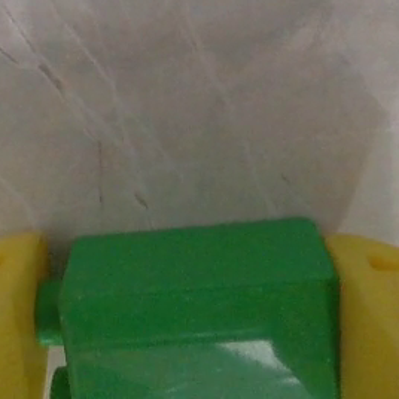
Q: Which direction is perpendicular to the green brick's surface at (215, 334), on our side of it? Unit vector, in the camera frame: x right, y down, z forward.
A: [0.00, 0.49, -0.87]
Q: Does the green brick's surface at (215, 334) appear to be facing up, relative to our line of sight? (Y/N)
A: N
